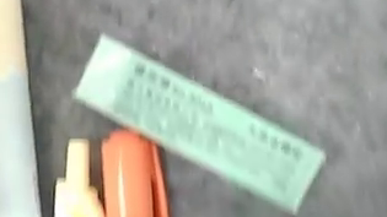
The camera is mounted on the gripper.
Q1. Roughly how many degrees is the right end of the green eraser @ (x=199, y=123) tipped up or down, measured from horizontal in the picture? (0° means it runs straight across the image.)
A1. Down by 28°.

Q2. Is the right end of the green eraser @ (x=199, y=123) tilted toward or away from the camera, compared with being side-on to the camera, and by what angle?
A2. Away by 5°.

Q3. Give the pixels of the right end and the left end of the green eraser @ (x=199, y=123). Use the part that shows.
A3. (x=313, y=182) and (x=87, y=64)

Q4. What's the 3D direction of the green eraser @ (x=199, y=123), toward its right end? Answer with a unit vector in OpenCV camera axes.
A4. x=0.88, y=0.46, z=0.05

